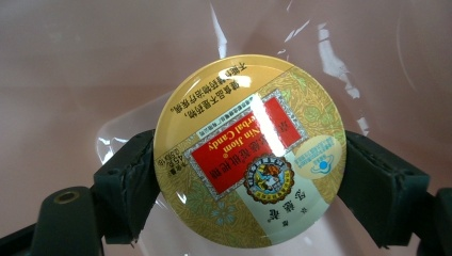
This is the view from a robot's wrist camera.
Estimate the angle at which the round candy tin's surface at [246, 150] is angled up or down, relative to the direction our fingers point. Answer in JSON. {"direction": "up", "degrees": 19}
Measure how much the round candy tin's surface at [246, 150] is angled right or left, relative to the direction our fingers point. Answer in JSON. {"direction": "right", "degrees": 2}
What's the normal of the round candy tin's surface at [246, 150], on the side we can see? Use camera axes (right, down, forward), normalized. x=0.03, y=-0.02, z=-1.00
